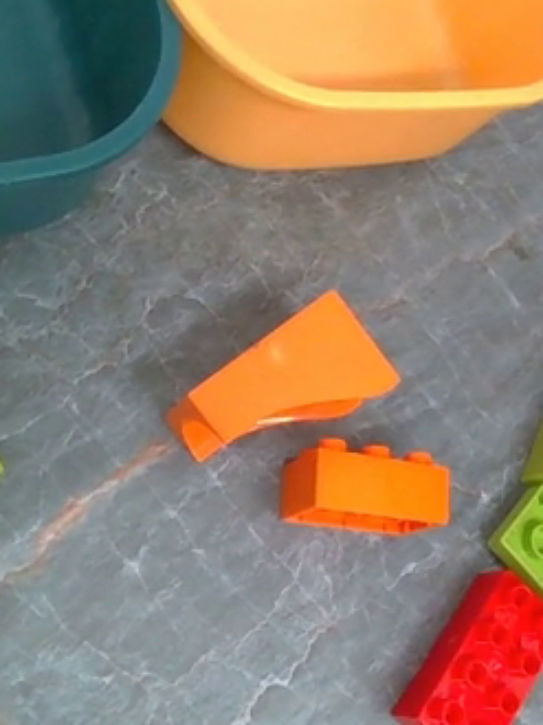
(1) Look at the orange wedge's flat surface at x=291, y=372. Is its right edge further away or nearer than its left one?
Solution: Further away
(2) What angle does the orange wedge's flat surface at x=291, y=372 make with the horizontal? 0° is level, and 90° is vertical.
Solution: 1 degree
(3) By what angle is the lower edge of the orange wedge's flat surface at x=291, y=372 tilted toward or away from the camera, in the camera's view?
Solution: Toward by 17 degrees
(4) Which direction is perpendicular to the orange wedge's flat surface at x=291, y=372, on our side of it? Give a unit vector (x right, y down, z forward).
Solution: x=0.35, y=-0.28, z=-0.89
